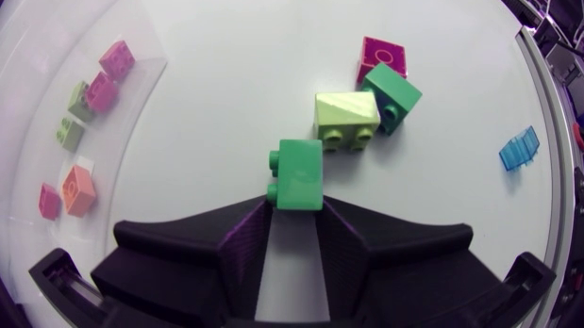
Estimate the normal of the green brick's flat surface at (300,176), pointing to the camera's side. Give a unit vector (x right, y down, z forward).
(-0.04, -0.25, -0.97)

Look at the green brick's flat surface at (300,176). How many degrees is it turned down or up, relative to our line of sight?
11° up

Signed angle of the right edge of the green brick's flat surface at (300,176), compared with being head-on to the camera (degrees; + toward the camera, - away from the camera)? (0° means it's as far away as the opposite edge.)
0

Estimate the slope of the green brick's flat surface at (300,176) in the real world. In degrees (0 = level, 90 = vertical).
3°

